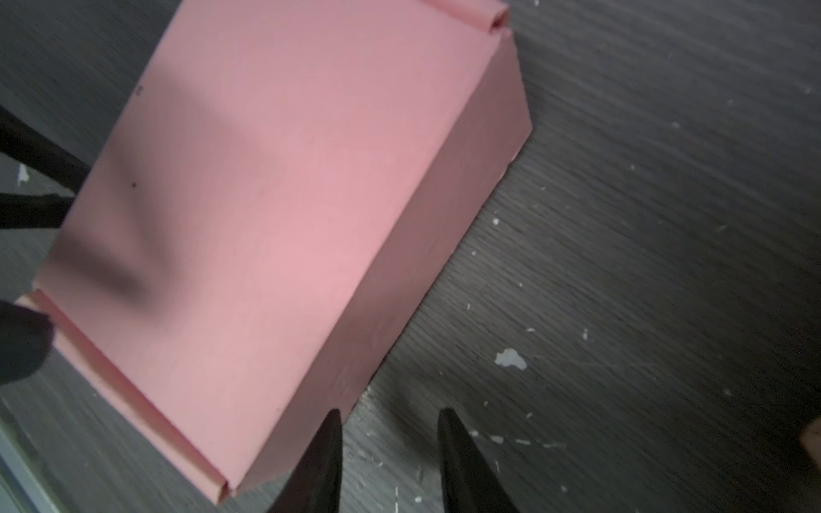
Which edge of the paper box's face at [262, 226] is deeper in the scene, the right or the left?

Left.

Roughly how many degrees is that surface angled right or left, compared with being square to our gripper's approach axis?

14 degrees left.

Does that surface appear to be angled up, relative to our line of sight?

Yes.

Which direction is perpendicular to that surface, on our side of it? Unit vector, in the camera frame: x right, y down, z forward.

[-0.14, -0.08, -0.99]

